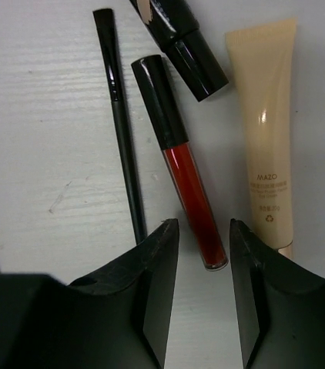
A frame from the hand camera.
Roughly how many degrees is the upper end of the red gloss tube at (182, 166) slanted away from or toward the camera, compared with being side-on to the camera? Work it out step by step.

Ends: upper (143, 57); lower (219, 269)
Axis, lower to upper (right, down, forward): x=-0.34, y=-0.90, z=-0.25
Result: 15 deg toward the camera

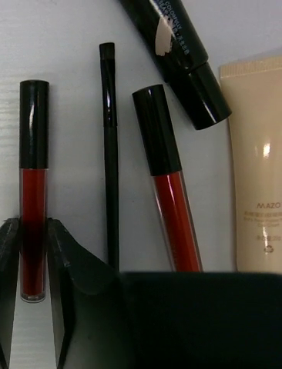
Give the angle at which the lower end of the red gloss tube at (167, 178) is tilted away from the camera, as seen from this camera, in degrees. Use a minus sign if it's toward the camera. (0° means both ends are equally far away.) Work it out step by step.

Ends: lower (187, 272); upper (147, 87)
Axis, upper to lower (right, down, forward): x=0.20, y=0.95, z=0.24
Result: 15

